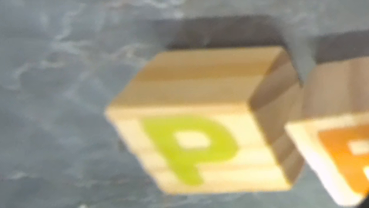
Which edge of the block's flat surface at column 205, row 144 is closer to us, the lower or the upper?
the upper edge
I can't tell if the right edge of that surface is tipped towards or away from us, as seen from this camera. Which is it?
towards us
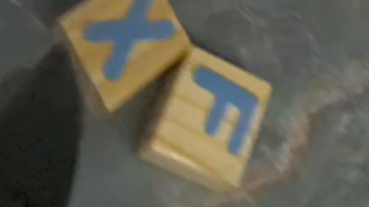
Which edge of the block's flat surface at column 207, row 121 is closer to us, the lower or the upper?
the lower edge
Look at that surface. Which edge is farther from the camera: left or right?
the right edge
